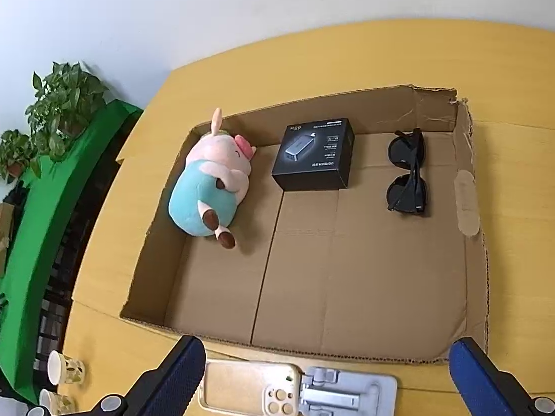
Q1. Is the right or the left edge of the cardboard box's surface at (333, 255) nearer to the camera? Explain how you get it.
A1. Normal (right, down, forward): x=-0.41, y=-0.48, z=-0.77
Result: right

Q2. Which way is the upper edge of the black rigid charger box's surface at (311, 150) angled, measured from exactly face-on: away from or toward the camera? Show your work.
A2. Normal (right, down, forward): x=-0.44, y=-0.49, z=-0.76
Result: away

